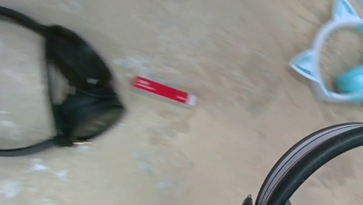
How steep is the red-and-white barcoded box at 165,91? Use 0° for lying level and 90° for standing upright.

1 degree

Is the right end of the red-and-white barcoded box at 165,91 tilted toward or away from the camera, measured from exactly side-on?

away

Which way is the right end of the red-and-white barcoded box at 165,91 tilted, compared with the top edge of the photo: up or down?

down

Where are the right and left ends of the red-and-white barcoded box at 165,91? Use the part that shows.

196,102 and 133,80

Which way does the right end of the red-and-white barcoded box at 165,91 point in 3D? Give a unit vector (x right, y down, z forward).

[0.93, 0.30, 0.19]

